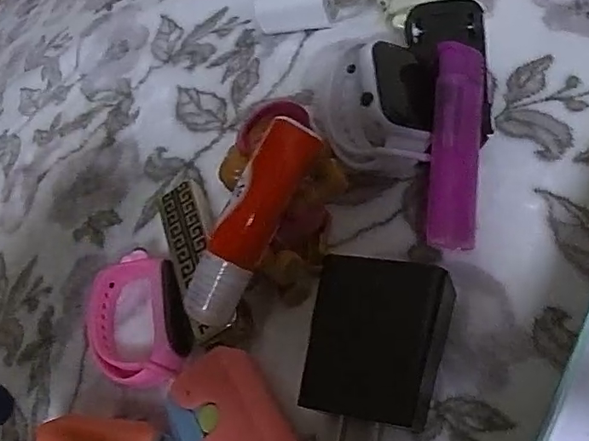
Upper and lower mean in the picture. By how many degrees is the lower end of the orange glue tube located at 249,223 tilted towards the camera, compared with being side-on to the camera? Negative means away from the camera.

-4

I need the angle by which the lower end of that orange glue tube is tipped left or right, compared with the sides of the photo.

left by 26 degrees

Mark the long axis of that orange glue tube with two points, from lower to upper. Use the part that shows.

203,325 and 301,124

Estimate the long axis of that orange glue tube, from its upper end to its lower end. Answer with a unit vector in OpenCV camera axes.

x=-0.45, y=0.89, z=0.02

